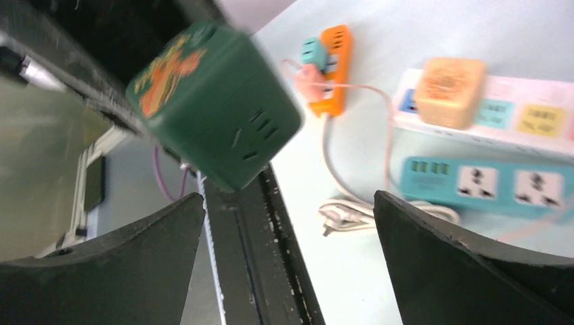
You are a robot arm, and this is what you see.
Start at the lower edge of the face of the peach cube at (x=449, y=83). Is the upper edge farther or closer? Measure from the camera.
Farther
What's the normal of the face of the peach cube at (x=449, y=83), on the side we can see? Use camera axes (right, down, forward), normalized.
[-0.53, -0.34, -0.78]
